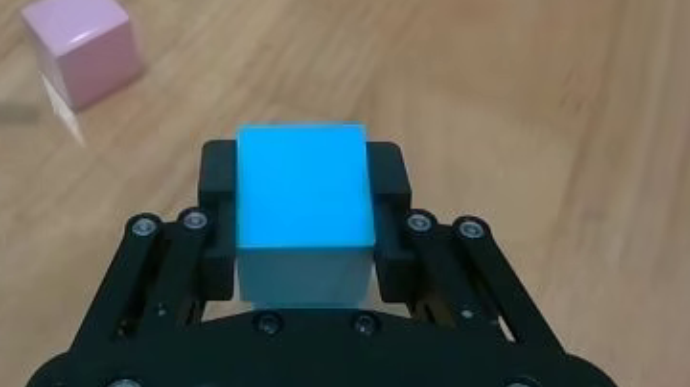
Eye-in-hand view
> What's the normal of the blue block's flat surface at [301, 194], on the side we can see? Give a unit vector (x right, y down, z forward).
x=0.11, y=-0.49, z=-0.87
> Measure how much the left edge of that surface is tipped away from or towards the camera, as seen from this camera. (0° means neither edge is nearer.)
5 degrees towards the camera
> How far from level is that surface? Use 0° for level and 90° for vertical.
5 degrees
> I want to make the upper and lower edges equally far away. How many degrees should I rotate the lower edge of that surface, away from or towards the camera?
Turn it 29 degrees away from the camera
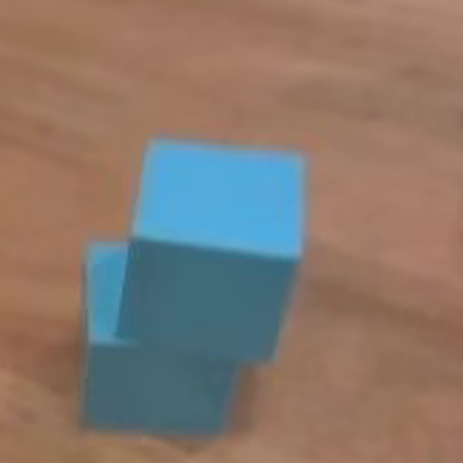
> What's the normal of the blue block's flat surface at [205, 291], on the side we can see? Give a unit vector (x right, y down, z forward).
x=-0.03, y=0.67, z=-0.74
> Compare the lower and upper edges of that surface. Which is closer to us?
The upper edge
